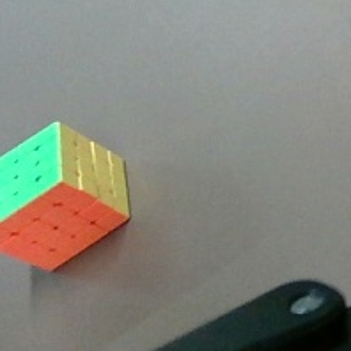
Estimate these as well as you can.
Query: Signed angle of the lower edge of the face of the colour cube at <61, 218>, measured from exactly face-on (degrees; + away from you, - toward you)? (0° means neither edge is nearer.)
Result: 47
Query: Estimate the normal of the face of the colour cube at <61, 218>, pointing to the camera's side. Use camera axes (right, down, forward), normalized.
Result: [0.16, 0.70, -0.70]
